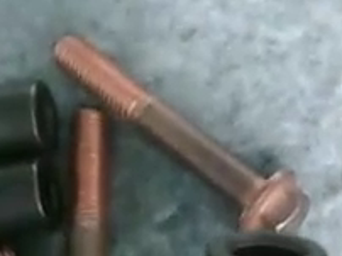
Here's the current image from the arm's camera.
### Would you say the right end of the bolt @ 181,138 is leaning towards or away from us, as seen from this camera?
Towards

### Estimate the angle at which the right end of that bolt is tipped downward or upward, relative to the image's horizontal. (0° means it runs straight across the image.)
Down by 37 degrees

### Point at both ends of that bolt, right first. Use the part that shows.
298,227 and 56,43

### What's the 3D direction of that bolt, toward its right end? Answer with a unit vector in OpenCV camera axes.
[0.72, 0.56, -0.41]

